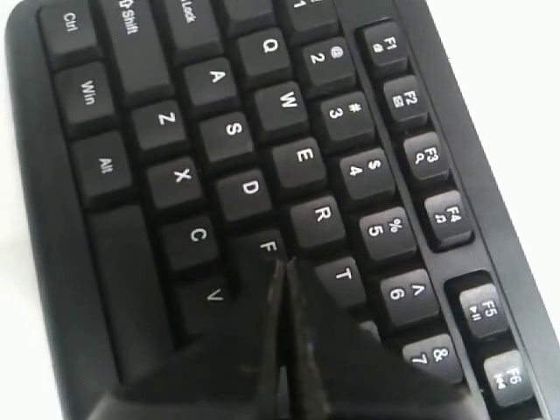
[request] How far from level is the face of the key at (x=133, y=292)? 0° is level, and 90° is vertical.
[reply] 4°.
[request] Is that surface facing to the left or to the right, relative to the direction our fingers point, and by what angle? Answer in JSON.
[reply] {"direction": "left", "degrees": 6}
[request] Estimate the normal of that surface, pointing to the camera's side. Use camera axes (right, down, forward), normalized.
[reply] x=-0.06, y=-0.11, z=-0.99
